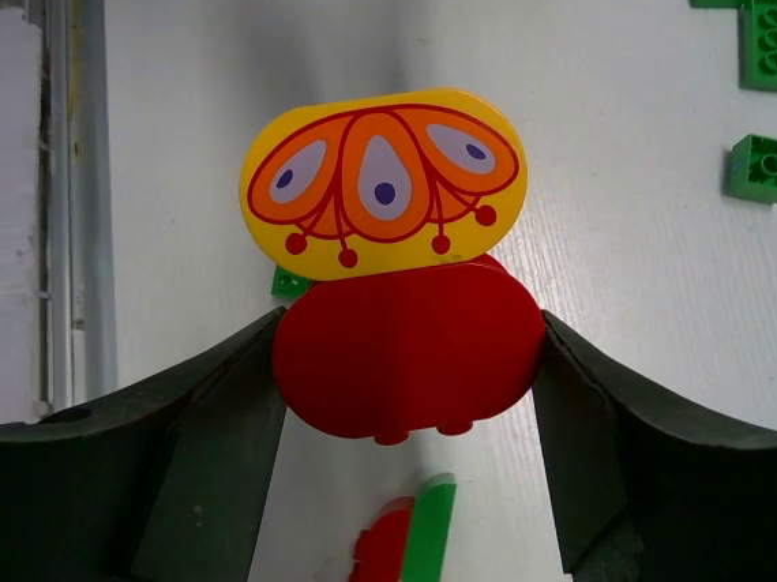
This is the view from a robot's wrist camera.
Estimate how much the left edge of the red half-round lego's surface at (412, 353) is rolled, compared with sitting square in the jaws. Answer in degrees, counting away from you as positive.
-4
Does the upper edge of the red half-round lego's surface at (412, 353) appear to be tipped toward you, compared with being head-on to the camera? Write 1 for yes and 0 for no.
1
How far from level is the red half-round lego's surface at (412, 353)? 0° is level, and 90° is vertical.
24 deg
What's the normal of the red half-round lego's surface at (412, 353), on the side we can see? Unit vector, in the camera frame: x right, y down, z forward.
[-0.03, 0.26, -0.97]
